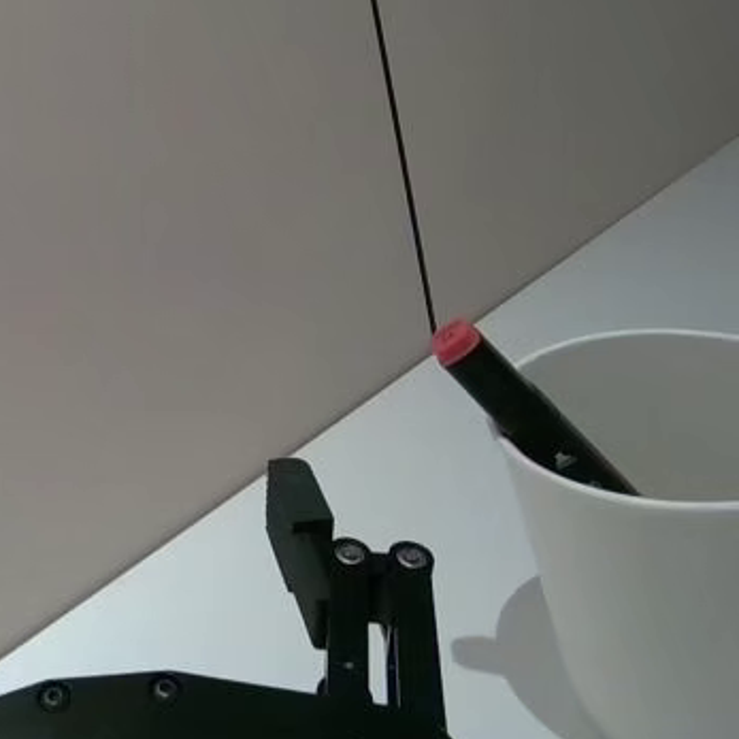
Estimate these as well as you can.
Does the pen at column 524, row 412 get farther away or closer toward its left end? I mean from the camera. closer
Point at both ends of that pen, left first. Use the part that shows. column 438, row 330 and column 621, row 504
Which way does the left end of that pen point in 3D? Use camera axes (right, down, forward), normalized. [-0.61, -0.57, -0.55]
